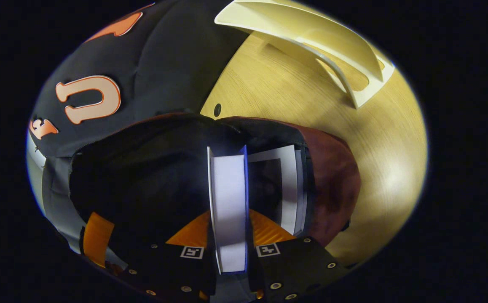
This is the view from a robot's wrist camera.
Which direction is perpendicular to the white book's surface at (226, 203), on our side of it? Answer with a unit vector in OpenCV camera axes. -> (0.13, -0.18, -0.98)
